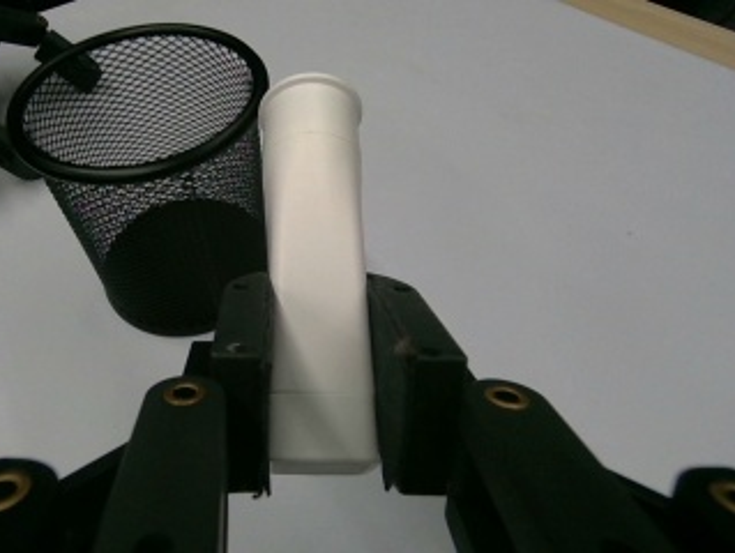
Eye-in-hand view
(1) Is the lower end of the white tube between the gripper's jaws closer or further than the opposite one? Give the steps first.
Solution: Ends: lower (323, 473); upper (310, 74)
Axis, upper to lower (right, down, forward): x=0.07, y=0.91, z=-0.41
Result: closer
